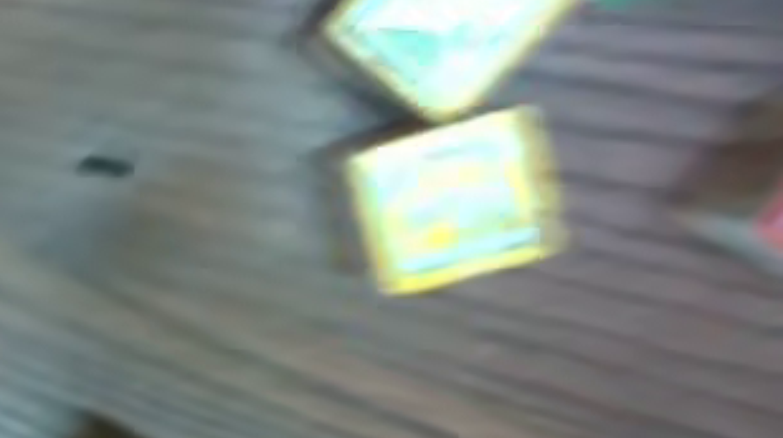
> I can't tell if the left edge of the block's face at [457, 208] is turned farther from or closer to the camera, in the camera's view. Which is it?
Closer
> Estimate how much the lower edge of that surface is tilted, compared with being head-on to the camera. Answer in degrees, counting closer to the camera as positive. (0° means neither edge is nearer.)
-9
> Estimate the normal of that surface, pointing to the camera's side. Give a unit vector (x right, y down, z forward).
x=0.20, y=0.16, z=-0.97
